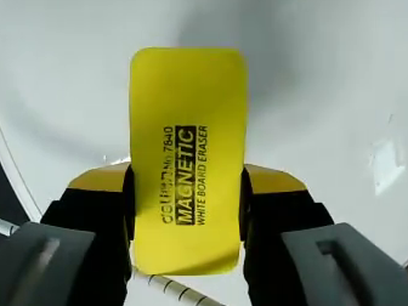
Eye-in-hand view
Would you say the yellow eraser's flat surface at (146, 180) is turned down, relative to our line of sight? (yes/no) Yes.
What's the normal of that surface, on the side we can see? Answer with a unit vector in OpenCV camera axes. [0.05, 0.20, -0.98]
